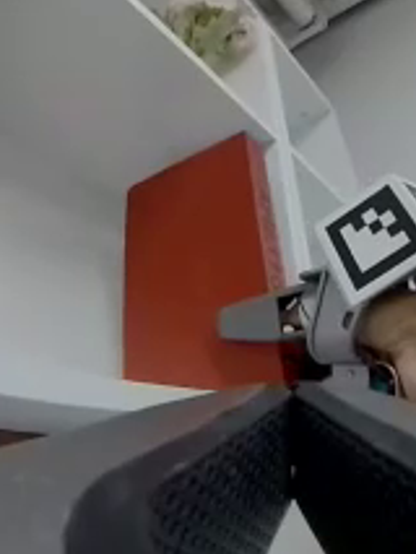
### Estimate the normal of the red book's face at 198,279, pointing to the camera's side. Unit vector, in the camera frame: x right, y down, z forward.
[-0.59, -0.33, -0.74]

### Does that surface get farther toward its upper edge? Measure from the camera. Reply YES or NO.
YES

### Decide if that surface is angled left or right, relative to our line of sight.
left

